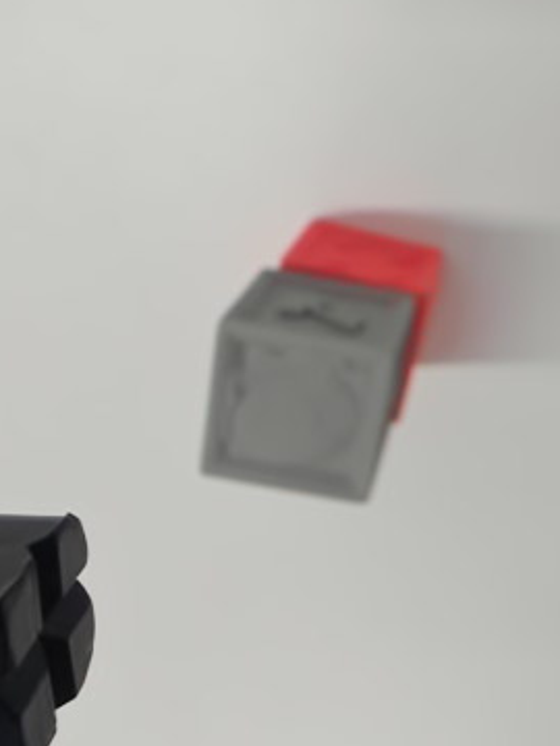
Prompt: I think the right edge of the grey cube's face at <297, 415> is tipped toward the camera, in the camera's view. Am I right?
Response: Yes.

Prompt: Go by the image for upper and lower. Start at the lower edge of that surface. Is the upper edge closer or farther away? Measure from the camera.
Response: Closer.

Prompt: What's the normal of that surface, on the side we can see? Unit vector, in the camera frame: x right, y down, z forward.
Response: x=-0.18, y=0.34, z=-0.92

